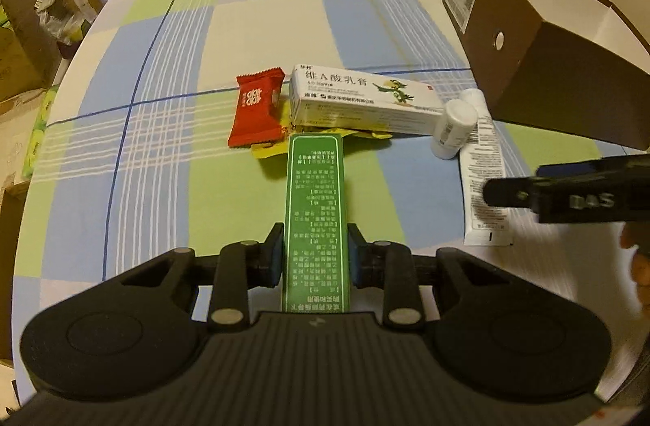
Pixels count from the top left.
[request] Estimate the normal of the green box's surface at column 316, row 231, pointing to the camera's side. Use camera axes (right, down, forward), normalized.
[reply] x=0.02, y=-0.38, z=-0.92
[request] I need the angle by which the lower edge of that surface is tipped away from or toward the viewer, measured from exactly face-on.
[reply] Toward by 19 degrees
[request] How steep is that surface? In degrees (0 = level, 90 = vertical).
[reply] 2 degrees
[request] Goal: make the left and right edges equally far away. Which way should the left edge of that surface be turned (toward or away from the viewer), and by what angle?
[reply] 0 degrees
